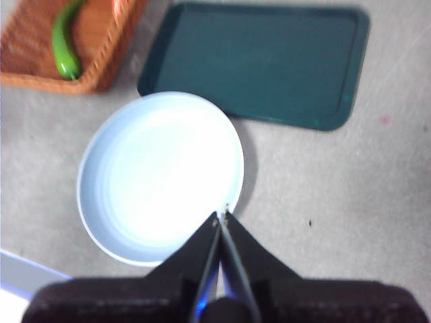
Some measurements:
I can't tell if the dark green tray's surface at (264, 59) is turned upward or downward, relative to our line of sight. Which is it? up
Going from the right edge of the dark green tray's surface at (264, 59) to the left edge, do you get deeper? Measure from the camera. yes
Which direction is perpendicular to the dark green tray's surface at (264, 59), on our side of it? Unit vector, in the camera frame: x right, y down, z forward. [-0.27, -0.30, -0.91]
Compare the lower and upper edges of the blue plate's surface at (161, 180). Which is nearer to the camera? lower
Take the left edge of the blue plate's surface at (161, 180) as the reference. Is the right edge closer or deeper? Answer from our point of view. closer
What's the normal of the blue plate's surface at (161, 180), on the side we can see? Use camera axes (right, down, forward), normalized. [-0.28, -0.29, -0.91]
